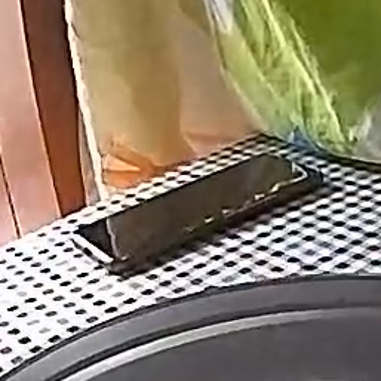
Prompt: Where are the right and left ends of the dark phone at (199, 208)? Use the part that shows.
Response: (317, 163) and (84, 255)

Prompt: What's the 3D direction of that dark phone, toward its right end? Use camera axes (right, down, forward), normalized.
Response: x=0.89, y=-0.32, z=0.34

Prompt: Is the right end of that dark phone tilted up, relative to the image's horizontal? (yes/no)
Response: yes

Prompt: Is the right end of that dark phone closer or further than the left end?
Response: further

